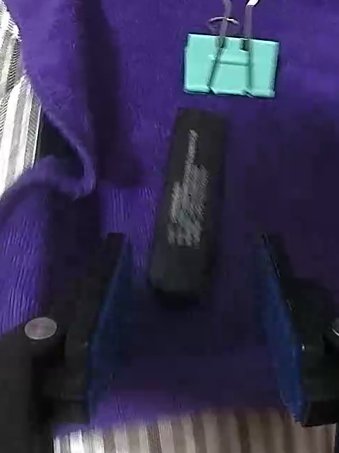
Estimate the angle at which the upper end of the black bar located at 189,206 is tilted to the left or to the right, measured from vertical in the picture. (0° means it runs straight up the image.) to the right by 8 degrees
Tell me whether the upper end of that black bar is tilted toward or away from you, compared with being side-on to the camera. away from me
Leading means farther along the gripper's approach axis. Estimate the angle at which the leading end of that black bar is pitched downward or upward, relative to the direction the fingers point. upward by 41 degrees
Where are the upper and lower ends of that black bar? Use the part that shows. 203,110 and 175,303
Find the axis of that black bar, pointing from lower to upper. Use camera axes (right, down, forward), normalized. [0.15, -0.92, 0.35]
